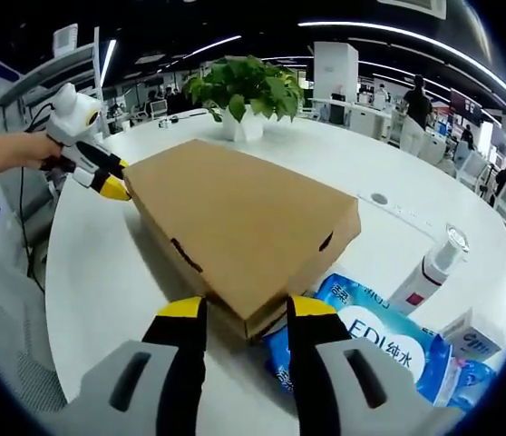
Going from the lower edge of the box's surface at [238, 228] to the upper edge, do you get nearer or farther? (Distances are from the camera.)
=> Farther
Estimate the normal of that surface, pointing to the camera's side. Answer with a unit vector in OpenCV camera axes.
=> [-0.05, -0.75, -0.66]
